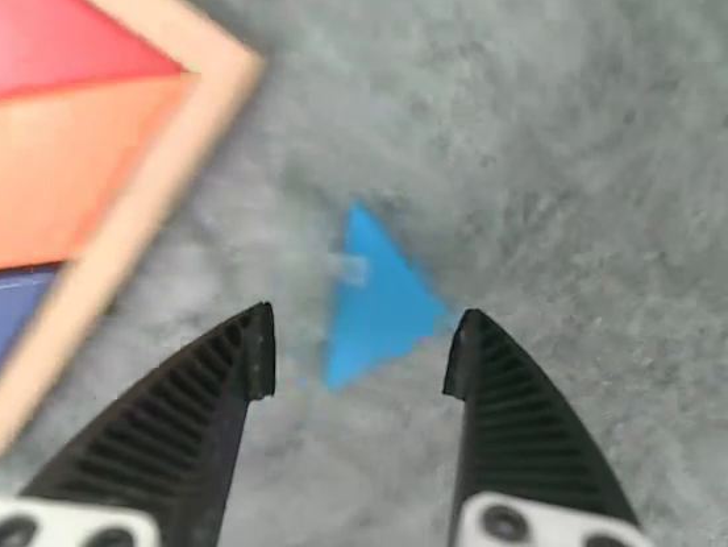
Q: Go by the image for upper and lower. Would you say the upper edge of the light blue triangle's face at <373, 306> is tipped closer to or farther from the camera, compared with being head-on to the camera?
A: closer
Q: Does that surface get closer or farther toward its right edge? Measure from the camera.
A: farther
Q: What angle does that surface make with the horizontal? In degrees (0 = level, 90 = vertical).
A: 2°
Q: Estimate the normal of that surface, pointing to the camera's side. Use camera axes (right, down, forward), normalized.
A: [0.13, 0.45, -0.88]
